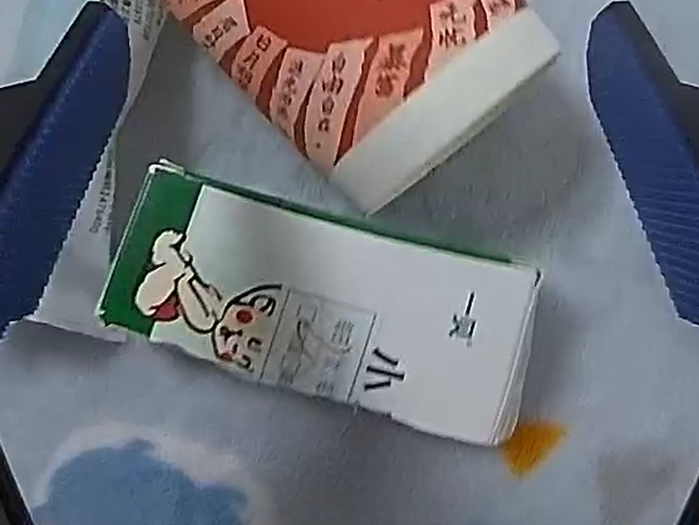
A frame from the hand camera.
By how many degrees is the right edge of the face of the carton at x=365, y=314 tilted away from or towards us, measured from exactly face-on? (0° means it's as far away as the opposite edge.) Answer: Towards us by 5 degrees.
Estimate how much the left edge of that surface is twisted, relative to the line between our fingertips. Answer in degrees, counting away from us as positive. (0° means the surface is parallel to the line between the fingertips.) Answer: 6
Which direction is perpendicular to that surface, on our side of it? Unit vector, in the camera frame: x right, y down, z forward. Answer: [-0.11, -0.01, -0.99]
